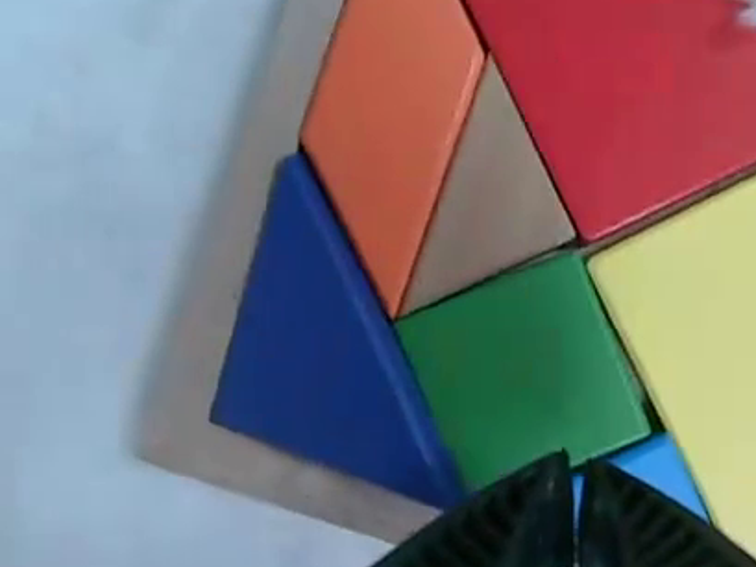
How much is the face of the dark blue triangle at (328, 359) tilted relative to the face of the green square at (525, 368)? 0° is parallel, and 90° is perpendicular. 4°
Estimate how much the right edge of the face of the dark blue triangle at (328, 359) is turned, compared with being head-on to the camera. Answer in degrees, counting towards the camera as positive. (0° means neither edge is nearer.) 19
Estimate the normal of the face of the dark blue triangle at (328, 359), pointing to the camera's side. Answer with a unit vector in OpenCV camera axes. [-0.28, 0.02, -0.96]
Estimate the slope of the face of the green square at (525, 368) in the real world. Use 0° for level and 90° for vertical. 1°
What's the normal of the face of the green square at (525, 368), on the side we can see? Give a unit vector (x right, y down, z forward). [-0.22, -0.01, -0.98]
